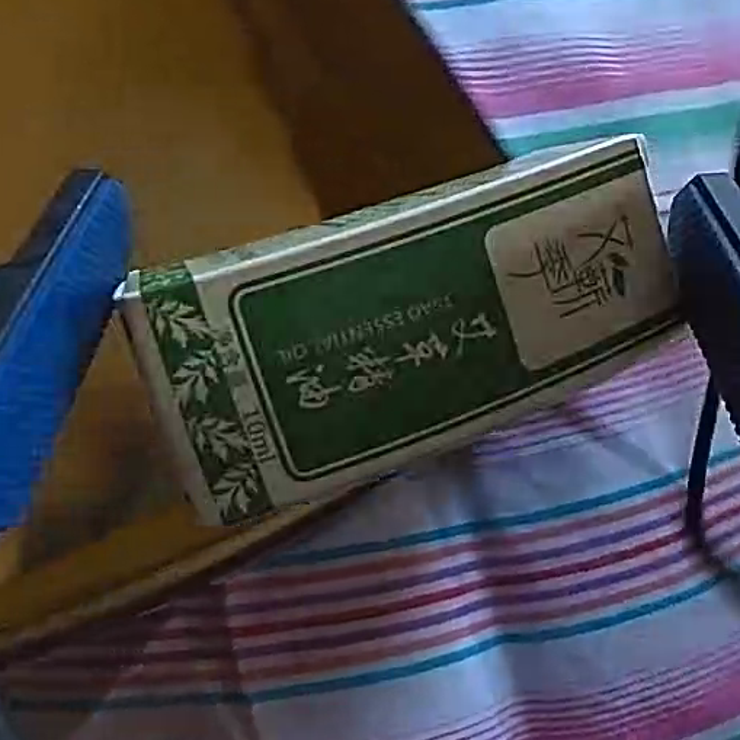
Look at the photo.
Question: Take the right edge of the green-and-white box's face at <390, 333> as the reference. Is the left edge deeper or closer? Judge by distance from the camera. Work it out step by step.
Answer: Normal (right, down, forward): x=0.19, y=0.08, z=-0.98
Result: Closer

